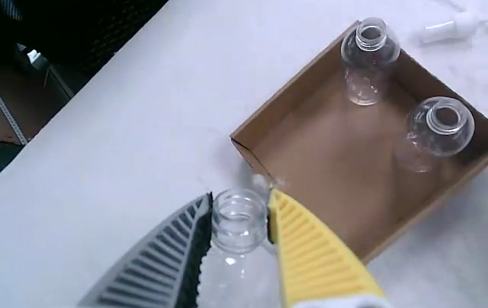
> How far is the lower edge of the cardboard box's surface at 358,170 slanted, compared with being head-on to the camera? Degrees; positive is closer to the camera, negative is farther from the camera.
9
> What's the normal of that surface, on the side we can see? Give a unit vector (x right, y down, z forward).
[-0.25, -0.20, -0.95]
